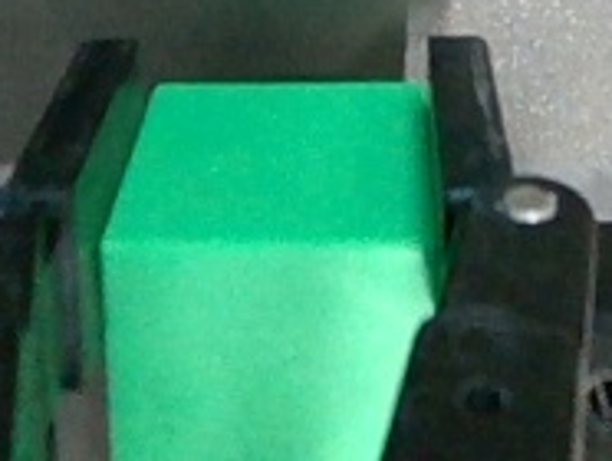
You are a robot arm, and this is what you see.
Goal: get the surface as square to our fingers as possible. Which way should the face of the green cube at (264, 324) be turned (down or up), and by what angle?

turn it up by 8 degrees

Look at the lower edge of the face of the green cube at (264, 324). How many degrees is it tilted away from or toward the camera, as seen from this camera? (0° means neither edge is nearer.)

away by 40 degrees

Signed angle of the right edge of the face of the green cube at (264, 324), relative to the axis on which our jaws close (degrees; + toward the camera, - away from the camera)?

2

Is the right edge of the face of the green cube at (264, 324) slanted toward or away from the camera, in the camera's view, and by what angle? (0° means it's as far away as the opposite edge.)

toward by 7 degrees

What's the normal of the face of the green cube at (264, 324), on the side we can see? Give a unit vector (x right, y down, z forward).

(-0.07, 0.59, -0.81)

